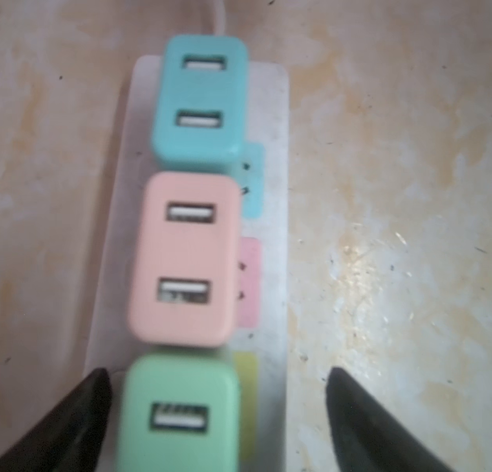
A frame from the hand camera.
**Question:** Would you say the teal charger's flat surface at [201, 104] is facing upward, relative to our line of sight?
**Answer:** yes

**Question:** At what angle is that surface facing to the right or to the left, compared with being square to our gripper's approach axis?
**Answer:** right by 1 degree

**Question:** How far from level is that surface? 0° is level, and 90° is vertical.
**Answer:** 2 degrees

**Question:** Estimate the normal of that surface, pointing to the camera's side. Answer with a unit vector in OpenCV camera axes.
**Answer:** (0.12, -0.26, -0.96)

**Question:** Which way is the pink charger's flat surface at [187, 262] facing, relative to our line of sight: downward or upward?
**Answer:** up

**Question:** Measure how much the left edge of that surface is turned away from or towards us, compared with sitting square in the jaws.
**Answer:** towards by 1 degree

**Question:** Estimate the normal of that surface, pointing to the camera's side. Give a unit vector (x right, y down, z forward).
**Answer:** (0.13, -0.24, -0.96)

